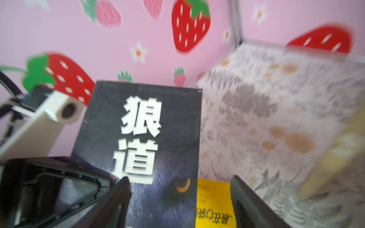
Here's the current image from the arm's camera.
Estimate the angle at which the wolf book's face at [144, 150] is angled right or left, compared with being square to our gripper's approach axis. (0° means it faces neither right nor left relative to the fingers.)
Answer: right by 1°
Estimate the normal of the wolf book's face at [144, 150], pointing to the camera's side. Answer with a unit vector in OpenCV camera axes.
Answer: (0.04, -0.27, -0.96)
